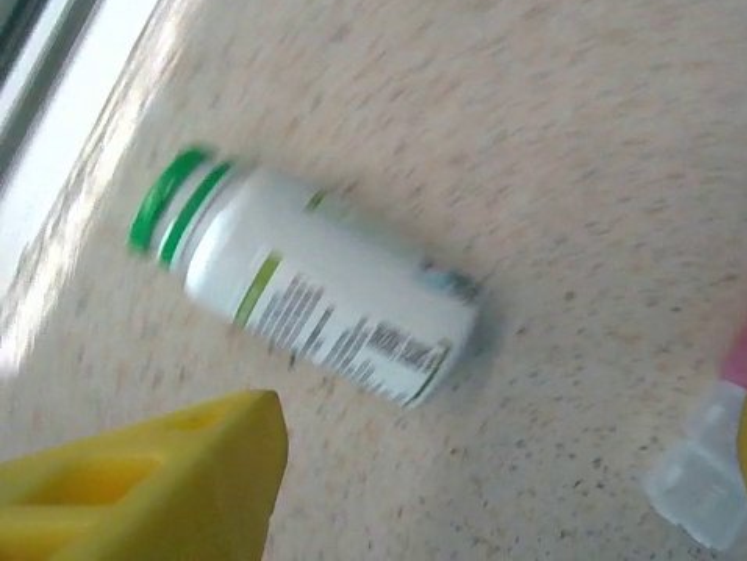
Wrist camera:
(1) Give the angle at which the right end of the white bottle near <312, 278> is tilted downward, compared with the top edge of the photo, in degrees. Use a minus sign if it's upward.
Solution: 30
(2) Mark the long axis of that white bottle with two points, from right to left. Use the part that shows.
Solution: <460, 362> and <151, 185>
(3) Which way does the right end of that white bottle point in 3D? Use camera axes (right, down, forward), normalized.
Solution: (0.86, 0.51, 0.03)
